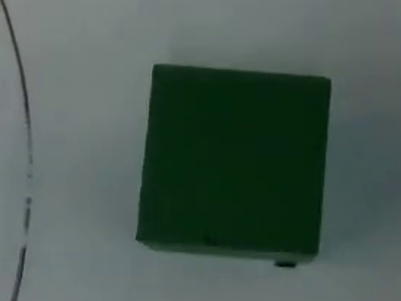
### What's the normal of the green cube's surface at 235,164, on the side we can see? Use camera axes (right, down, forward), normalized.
(-0.08, -0.20, -0.98)

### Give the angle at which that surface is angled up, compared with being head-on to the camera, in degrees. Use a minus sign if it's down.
11

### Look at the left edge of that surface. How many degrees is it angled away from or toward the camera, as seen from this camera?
2 degrees away

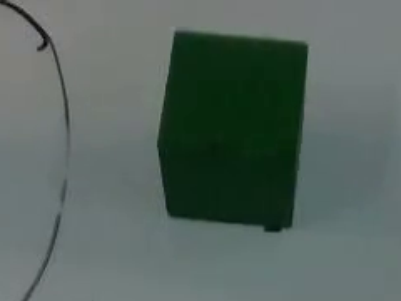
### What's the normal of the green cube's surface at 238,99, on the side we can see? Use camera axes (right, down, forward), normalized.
(-0.05, -0.56, -0.83)

